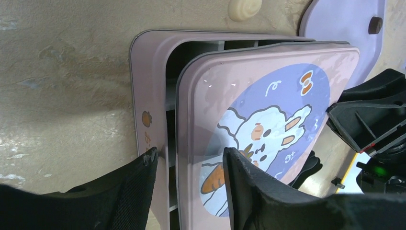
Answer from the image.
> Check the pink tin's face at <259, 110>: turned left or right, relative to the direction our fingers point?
right
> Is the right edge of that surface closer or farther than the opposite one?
farther
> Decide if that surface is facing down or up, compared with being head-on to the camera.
down
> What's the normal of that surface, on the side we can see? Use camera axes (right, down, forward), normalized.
[0.51, 0.48, -0.72]
